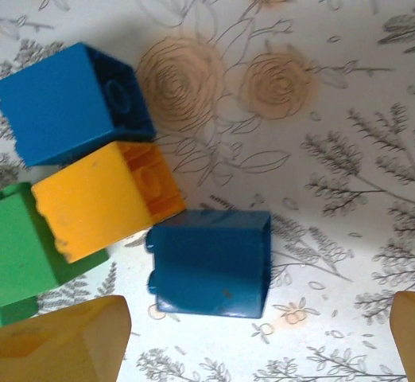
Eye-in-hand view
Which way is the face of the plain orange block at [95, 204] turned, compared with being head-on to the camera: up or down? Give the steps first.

Normal (right, down, forward): x=-0.30, y=0.13, z=-0.95
Result: Down.

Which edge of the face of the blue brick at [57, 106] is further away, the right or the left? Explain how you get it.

Normal (right, down, forward): x=-0.30, y=0.13, z=-0.95
Result: The left edge.

